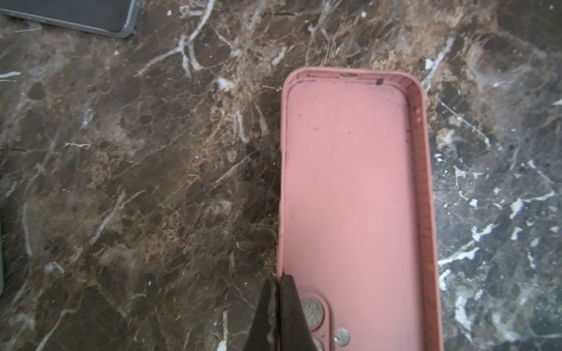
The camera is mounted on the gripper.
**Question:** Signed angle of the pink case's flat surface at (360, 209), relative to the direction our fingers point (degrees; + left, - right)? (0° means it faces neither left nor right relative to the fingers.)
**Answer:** -2

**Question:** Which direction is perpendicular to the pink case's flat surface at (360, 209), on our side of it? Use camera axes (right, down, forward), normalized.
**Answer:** x=0.06, y=-0.07, z=-1.00

